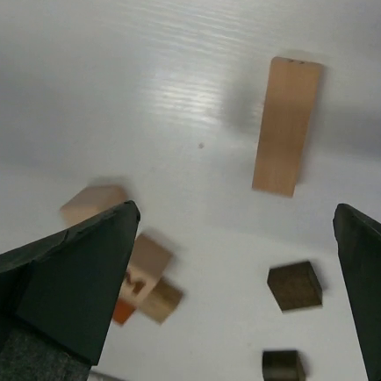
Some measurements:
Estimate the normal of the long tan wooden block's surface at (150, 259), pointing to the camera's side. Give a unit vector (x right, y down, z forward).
(0.46, -0.62, -0.63)

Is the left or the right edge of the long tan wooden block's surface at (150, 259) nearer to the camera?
left

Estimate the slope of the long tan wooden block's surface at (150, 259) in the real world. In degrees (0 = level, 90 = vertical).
87 degrees

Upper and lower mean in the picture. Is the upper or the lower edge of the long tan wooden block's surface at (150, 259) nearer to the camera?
lower

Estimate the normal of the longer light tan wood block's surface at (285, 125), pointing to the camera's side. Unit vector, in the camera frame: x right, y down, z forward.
(-0.32, 0.48, -0.82)

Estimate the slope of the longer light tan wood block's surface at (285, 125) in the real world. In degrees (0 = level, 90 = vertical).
1 degree

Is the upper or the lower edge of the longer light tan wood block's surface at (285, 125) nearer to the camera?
upper

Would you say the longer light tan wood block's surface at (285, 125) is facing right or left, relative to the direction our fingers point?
left

